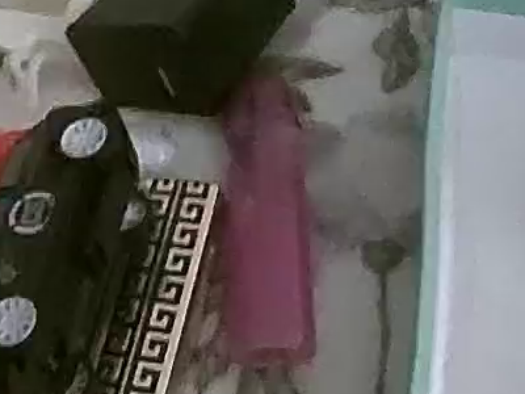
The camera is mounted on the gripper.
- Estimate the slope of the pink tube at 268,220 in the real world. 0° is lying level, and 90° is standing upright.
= 0 degrees.
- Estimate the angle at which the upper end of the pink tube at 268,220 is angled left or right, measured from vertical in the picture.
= 0 degrees.
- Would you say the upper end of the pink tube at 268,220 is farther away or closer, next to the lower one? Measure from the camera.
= Farther away.
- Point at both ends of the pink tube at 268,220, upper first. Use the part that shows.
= 267,76 and 266,363
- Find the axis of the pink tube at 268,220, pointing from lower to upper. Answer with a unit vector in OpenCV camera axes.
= [0.01, -0.83, 0.56]
